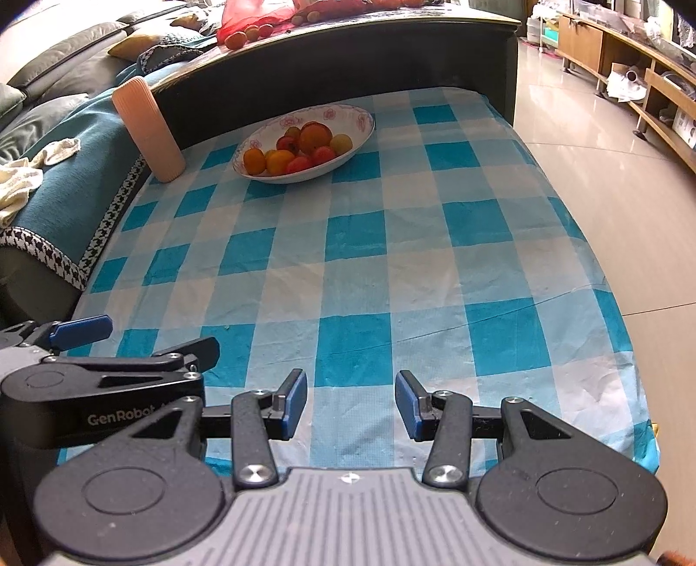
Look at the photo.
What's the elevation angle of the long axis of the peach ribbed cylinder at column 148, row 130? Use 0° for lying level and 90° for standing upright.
85°
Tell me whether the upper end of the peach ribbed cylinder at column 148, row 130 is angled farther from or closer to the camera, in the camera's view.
closer
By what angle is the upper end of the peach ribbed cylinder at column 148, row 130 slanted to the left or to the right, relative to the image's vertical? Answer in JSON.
{"direction": "left", "degrees": 26}
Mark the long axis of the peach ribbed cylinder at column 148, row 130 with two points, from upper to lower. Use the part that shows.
column 125, row 81 and column 174, row 179
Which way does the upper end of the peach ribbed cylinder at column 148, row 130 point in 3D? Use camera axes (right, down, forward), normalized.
x=-0.13, y=-0.60, z=-0.79
